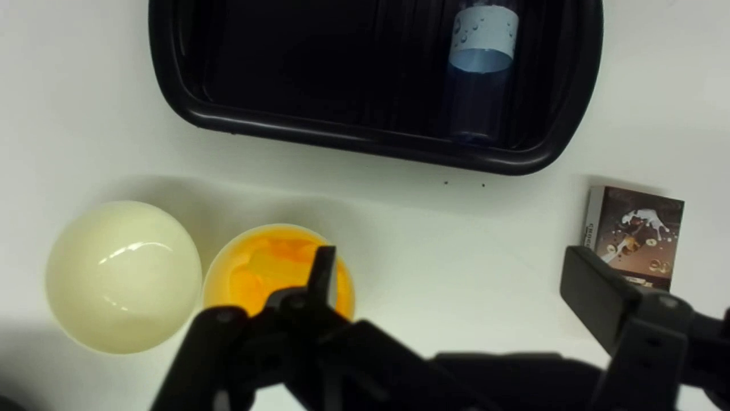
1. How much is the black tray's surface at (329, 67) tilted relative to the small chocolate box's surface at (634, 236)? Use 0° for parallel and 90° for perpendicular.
1°
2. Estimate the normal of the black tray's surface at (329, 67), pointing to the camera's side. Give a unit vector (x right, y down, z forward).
[-0.01, -0.01, -1.00]
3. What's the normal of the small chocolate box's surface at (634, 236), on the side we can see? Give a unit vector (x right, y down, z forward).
[0.00, 0.00, -1.00]
